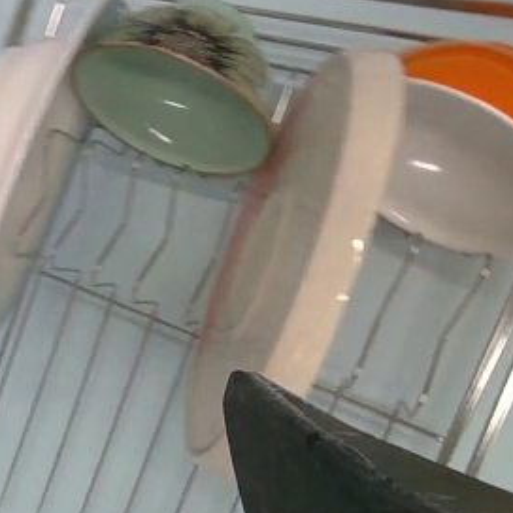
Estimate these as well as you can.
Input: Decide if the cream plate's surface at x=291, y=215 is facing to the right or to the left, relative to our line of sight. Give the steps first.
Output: Normal (right, down, forward): (-0.93, -0.31, -0.20)
Result: Left.
